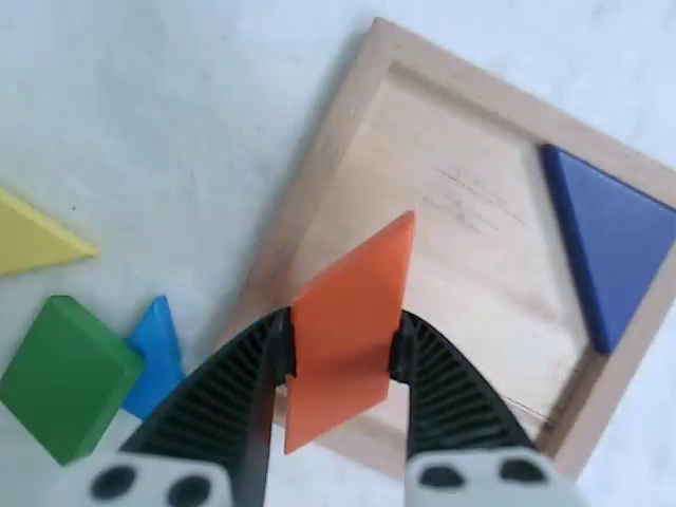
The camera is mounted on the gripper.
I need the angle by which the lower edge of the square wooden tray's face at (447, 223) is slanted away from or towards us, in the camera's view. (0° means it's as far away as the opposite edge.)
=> away by 1°
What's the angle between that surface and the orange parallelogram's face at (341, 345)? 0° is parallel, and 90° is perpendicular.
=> 22°
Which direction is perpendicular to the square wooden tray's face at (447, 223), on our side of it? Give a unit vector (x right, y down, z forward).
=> x=0.05, y=0.08, z=-1.00
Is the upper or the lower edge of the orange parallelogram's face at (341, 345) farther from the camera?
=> lower
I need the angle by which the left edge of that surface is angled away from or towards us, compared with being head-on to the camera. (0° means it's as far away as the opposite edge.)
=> towards by 3°
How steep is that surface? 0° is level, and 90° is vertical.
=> 21°
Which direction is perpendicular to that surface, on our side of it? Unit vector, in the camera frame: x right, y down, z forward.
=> x=0.03, y=0.44, z=-0.90
